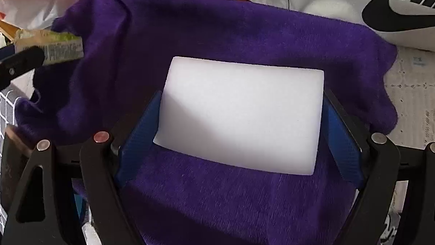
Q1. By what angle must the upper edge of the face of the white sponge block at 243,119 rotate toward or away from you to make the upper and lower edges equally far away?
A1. turn it 2 degrees toward me

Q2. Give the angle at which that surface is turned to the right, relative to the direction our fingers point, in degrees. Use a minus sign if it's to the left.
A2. -13

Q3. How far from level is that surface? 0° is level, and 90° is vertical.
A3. 9 degrees

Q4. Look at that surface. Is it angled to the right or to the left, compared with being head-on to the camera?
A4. to the left

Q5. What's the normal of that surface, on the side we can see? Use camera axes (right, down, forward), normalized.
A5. (-0.27, -0.03, -0.96)

